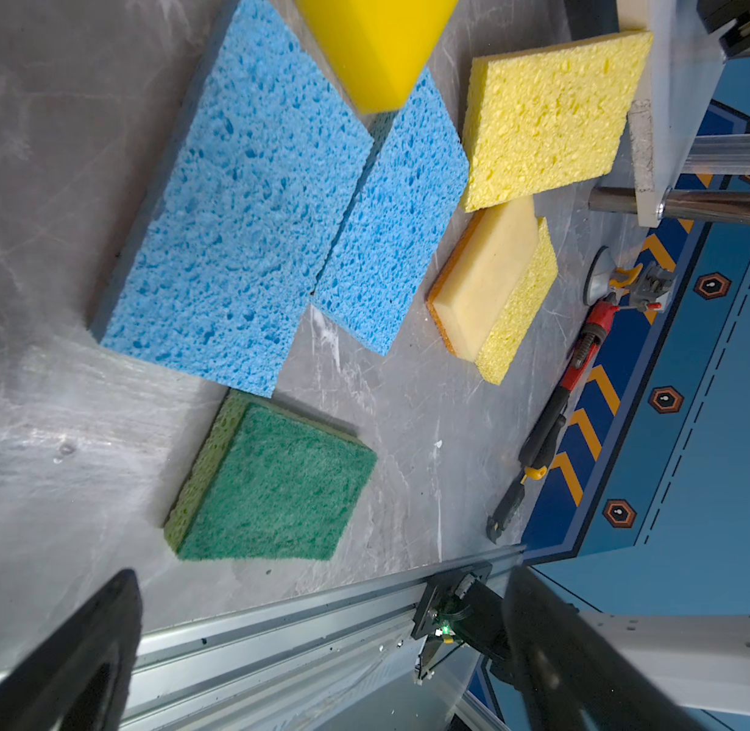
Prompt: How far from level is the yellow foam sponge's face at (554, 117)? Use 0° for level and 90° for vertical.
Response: 24 degrees

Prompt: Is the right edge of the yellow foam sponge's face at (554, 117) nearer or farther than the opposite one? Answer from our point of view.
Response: Farther

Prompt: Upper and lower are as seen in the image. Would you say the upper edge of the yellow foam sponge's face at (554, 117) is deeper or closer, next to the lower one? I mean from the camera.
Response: Closer

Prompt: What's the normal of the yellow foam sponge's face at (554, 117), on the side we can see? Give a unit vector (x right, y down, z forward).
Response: [0.46, 0.59, -0.66]

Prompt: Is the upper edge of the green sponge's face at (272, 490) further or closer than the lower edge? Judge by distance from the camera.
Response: Closer

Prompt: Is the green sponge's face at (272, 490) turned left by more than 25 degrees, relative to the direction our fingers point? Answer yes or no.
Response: No

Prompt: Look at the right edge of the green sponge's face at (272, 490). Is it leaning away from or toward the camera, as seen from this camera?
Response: Away from the camera

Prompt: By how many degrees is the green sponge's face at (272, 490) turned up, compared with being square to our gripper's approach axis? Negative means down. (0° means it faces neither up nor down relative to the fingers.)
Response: 2

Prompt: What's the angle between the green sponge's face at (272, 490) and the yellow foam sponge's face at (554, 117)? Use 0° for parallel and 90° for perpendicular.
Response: 24 degrees

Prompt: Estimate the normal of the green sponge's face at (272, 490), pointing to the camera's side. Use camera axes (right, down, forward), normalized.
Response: [0.76, 0.31, -0.57]

